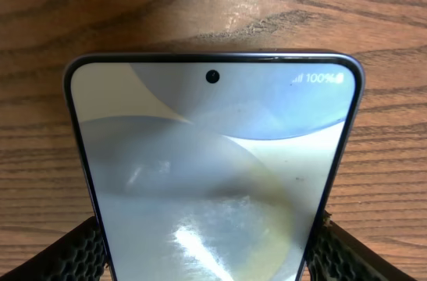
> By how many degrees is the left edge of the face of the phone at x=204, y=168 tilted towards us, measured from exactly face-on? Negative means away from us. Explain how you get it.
Normal (right, down, forward): x=0.03, y=0.47, z=-0.88
Result: 0
